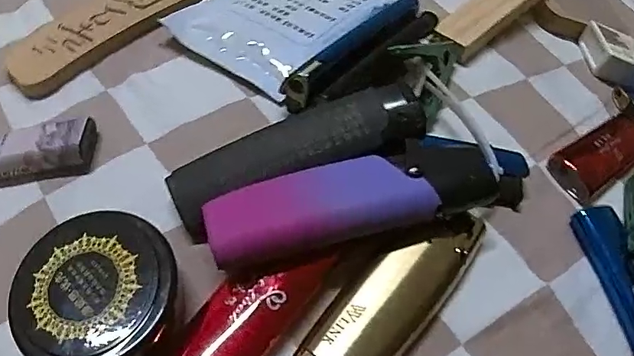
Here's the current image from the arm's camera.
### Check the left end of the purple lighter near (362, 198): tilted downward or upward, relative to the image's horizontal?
down

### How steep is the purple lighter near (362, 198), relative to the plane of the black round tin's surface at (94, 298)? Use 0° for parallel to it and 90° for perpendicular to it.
6°

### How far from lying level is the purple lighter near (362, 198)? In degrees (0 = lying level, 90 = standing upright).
5°

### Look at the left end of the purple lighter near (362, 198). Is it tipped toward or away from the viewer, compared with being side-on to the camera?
toward

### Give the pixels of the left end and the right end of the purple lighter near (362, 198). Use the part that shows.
(209, 244) and (517, 166)

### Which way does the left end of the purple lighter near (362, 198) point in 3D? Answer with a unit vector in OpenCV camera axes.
[-0.94, 0.26, -0.21]

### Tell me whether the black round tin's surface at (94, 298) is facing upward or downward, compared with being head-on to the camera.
up

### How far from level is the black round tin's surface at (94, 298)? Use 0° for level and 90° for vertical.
2°

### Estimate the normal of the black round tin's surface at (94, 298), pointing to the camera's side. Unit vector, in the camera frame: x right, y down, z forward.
[0.13, -0.59, -0.79]

